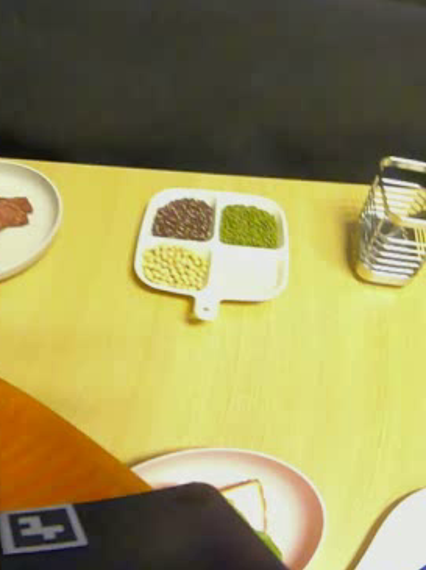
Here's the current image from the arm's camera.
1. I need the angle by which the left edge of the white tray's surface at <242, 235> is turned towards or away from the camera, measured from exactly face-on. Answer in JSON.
{"direction": "towards", "degrees": 10}
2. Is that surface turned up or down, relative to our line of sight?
up
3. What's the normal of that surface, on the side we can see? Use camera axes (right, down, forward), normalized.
[0.11, -0.62, -0.77]
